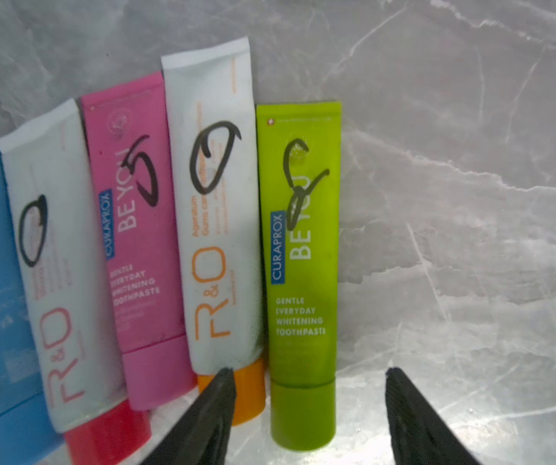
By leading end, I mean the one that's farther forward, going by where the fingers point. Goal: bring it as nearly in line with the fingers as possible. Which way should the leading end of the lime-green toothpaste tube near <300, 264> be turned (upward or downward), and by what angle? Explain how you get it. Ends: upper <295, 101>; lower <307, 450>
Axis, lower to upper (right, down, forward): (-0.03, -1.00, 0.05)
Fingers: (0.13, -0.45, 0.88)
Result: Turn it down by 61°.
